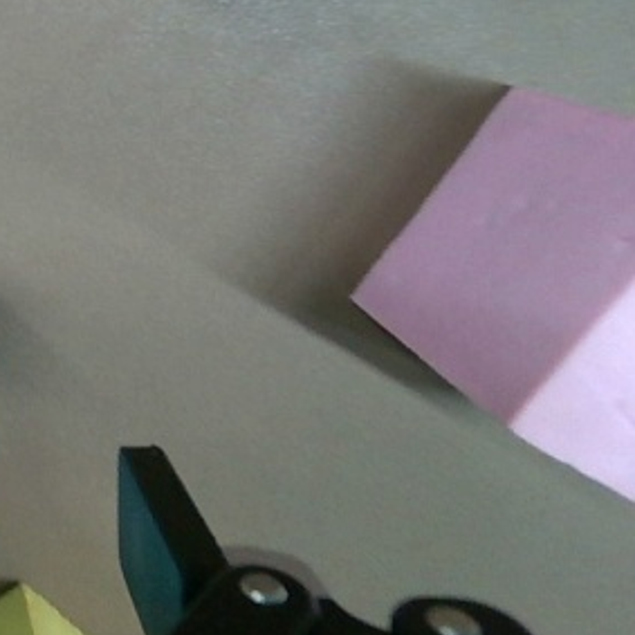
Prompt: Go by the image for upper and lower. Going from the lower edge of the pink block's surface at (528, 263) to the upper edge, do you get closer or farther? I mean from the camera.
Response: farther

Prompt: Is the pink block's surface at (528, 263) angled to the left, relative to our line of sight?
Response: yes

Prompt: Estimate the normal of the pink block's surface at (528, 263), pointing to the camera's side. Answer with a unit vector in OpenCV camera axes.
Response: x=-0.70, y=-0.45, z=-0.56

